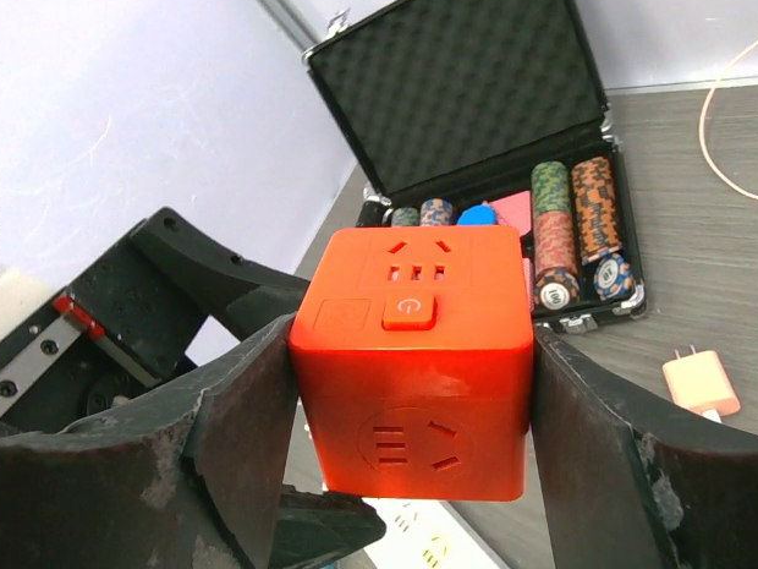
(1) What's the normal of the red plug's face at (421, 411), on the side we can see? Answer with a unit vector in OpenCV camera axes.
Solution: (-0.15, 0.52, -0.84)
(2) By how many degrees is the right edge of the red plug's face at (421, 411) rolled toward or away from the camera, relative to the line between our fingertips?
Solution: 4° toward
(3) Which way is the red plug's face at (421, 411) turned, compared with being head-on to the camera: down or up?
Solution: down
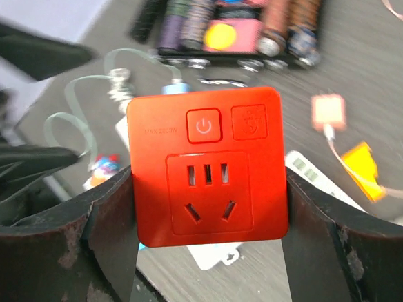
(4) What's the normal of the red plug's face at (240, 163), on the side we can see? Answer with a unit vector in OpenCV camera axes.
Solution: (-0.07, 0.11, -0.99)
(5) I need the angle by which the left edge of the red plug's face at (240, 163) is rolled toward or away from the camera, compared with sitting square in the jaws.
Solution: 1° away
